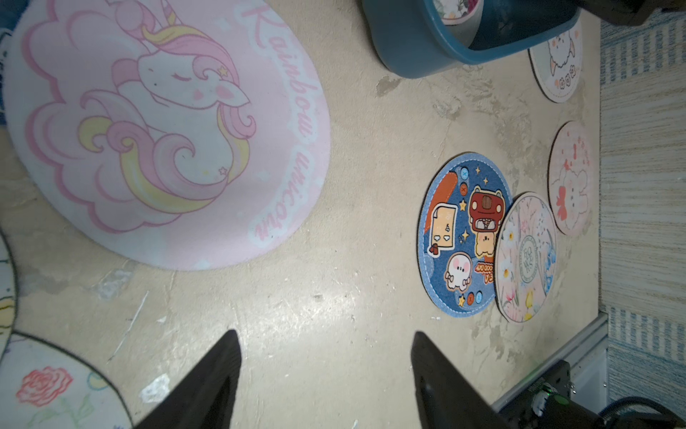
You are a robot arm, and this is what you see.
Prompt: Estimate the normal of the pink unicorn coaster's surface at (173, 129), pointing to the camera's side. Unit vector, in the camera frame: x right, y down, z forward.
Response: x=0.50, y=0.07, z=-0.87

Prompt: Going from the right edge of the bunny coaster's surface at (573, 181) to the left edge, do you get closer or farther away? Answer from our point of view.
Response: Closer

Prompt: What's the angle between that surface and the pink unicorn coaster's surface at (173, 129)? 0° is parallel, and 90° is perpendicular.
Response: 1°

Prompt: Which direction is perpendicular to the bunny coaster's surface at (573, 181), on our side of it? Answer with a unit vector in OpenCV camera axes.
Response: x=0.49, y=0.05, z=-0.87

